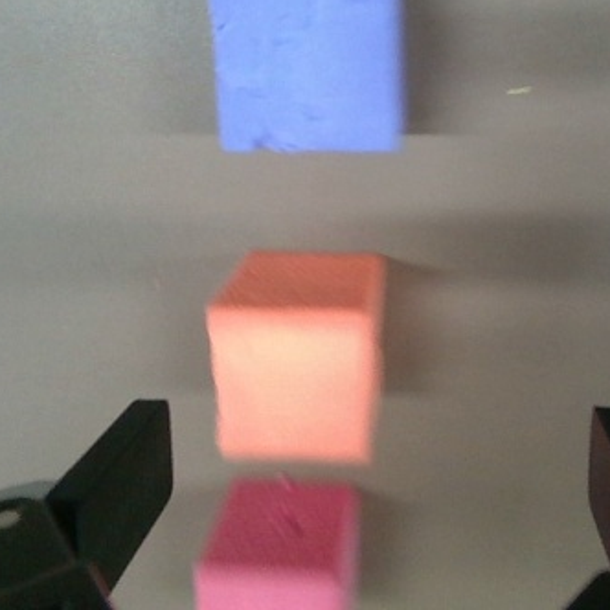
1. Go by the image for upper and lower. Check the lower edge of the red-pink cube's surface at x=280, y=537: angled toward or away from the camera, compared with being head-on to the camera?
Toward the camera
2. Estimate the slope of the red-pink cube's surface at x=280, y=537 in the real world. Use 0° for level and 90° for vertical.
88 degrees
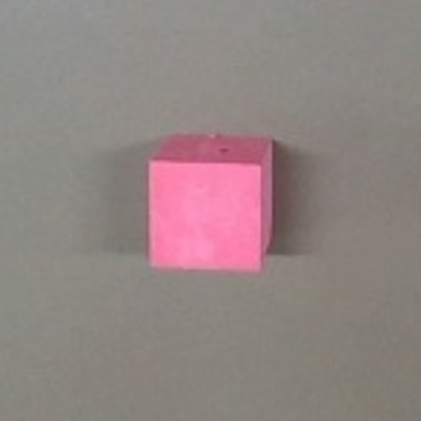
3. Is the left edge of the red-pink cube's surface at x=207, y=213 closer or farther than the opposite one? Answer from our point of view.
Farther
